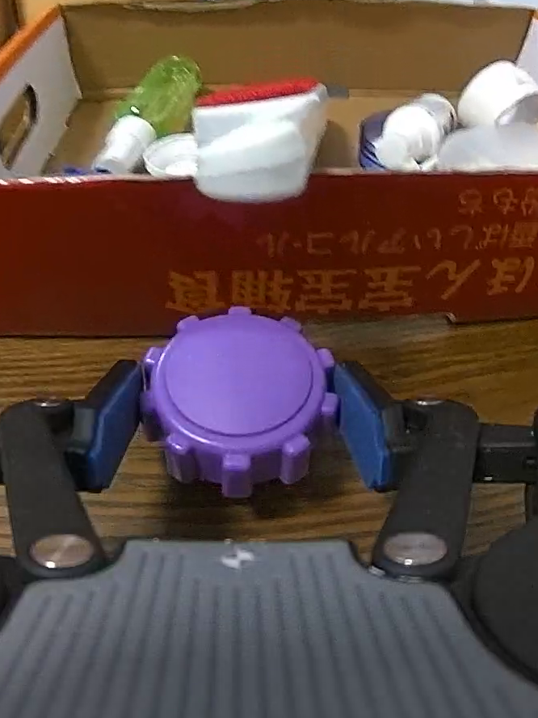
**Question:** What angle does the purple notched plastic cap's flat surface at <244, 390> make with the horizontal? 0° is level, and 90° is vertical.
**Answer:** 10°

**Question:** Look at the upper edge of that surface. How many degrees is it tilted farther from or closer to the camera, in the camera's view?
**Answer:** 30° farther from the camera

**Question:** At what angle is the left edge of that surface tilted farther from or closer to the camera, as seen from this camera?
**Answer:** 2° closer to the camera

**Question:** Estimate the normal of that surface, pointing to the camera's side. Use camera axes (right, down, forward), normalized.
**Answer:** [0.06, -0.55, -0.83]

